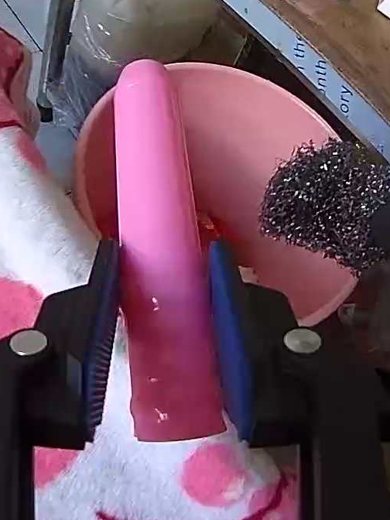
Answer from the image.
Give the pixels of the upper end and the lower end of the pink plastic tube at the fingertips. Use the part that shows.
[140, 60] and [183, 439]

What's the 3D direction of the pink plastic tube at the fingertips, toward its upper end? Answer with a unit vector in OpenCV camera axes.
x=-0.13, y=-0.96, z=0.25

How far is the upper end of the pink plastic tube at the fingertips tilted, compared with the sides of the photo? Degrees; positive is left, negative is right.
6

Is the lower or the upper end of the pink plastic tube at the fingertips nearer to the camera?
Lower.

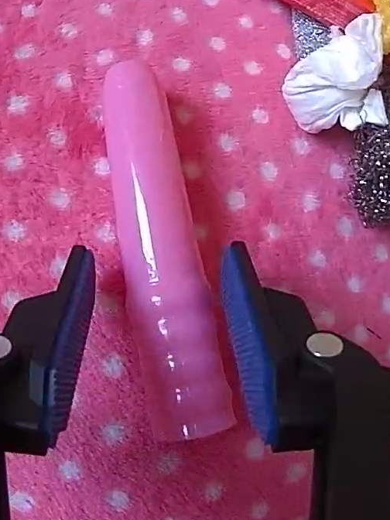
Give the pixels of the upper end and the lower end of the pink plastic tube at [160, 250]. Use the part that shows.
[125, 61] and [197, 438]

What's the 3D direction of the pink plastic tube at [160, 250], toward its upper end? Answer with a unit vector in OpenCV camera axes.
x=-0.20, y=-0.97, z=0.16

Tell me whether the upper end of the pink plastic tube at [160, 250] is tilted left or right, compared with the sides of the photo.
Left.

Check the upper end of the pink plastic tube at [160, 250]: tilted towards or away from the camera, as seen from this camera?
Away.

